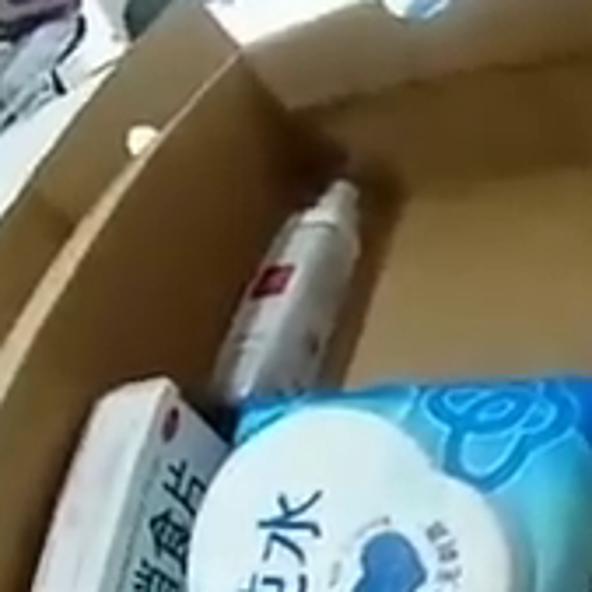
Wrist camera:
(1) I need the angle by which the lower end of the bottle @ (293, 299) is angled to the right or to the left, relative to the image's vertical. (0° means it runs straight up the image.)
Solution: 26 deg left.
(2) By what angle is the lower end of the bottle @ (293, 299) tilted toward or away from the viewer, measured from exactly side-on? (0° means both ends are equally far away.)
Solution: 39 deg toward.
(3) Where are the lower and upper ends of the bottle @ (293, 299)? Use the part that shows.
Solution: (240, 416) and (354, 185)
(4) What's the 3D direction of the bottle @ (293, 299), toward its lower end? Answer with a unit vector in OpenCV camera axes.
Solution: (-0.35, 0.70, -0.62)
